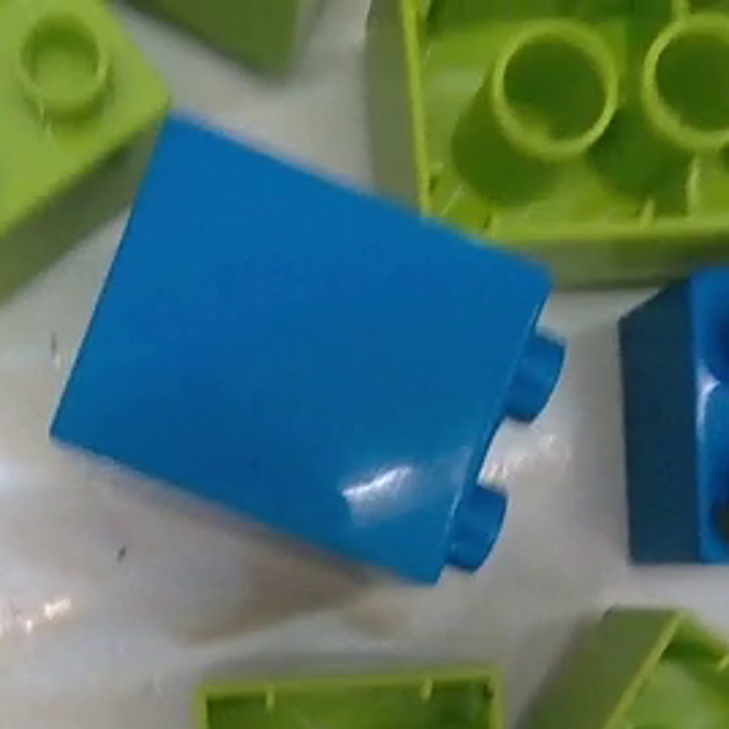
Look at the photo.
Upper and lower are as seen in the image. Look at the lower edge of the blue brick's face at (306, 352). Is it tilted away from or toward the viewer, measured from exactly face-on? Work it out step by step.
Normal (right, down, forward): (0.14, -0.20, -0.97)
Result: toward
